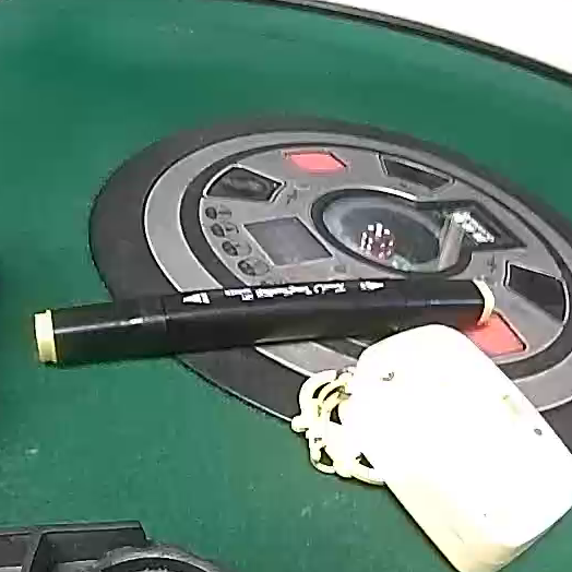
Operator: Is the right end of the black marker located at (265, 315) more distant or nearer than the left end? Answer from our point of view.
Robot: more distant
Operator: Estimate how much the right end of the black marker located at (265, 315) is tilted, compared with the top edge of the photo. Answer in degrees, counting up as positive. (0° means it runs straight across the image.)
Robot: 6
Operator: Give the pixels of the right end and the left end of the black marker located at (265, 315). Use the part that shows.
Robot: (494, 300) and (36, 344)
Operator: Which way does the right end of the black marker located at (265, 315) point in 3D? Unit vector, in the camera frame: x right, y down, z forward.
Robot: x=0.94, y=-0.10, z=0.31
